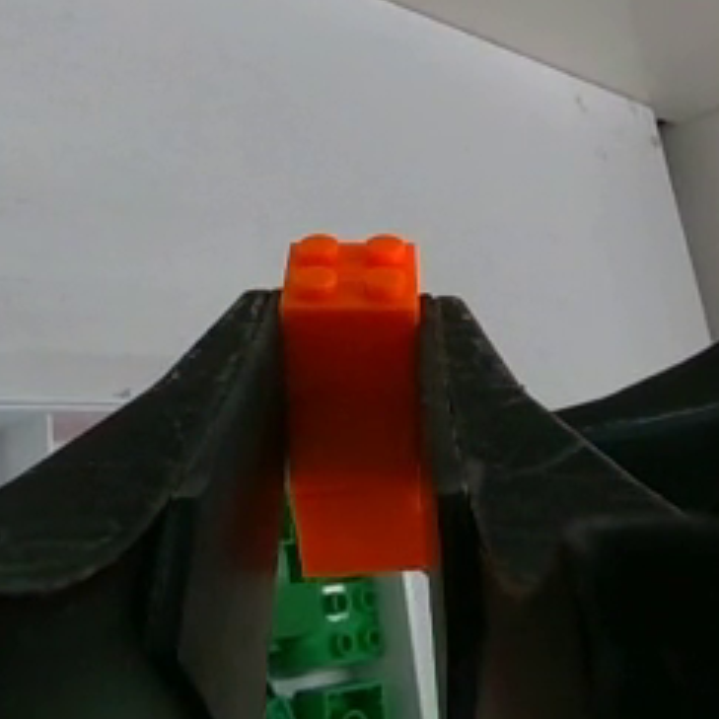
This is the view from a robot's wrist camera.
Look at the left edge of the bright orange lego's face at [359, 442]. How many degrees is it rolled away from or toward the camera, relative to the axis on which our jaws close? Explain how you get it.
Normal (right, down, forward): (0.01, 0.51, -0.86)
Line between the fingertips: (1.00, 0.00, -0.03)
Result: 2 deg toward
